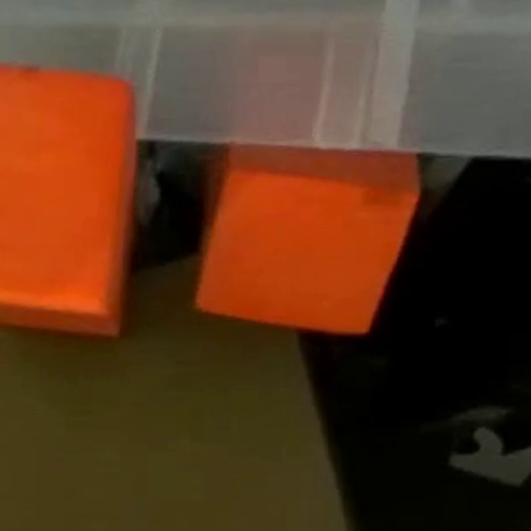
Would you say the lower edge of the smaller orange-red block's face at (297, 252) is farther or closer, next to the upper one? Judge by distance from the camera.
farther

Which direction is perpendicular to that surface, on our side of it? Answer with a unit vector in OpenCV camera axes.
(-0.04, 0.53, -0.84)

